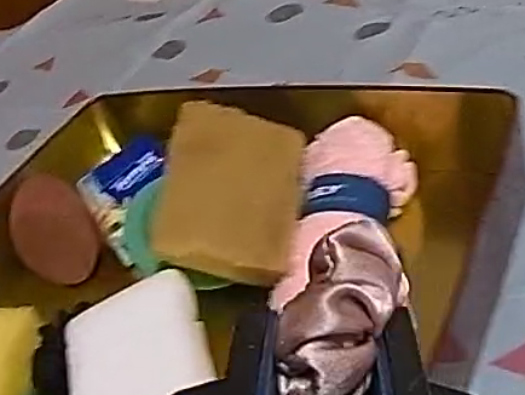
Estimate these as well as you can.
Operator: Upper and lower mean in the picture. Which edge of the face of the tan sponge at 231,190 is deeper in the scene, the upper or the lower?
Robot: upper
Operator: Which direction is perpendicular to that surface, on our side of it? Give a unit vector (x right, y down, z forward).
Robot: x=0.08, y=-0.54, z=-0.84
